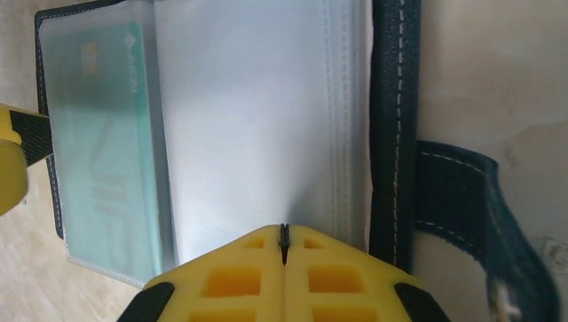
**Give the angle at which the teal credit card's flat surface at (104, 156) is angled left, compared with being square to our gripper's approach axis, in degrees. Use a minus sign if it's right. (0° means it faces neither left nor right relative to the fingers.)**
31

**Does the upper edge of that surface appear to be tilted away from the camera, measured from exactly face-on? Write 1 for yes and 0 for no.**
0

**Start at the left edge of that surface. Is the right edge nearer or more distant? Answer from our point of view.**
nearer

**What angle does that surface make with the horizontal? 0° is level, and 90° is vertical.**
1°

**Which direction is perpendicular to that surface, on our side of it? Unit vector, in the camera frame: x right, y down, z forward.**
[-0.49, 0.23, -0.84]

